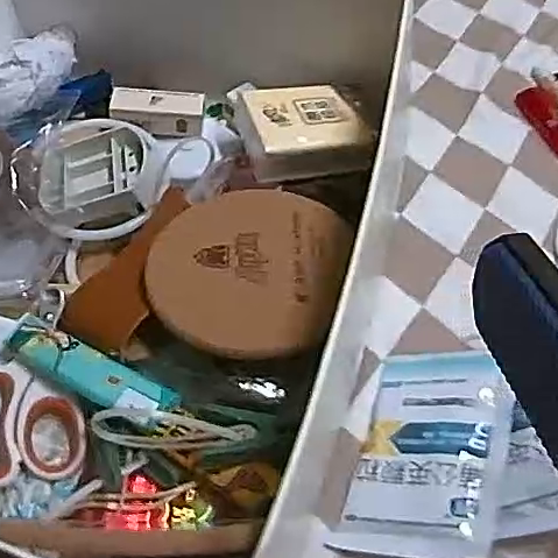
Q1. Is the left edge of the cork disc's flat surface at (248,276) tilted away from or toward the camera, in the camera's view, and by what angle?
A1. Away by 2°

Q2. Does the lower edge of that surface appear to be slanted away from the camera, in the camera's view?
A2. No

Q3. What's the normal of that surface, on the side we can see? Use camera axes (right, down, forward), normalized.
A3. [0.00, -0.63, -0.77]

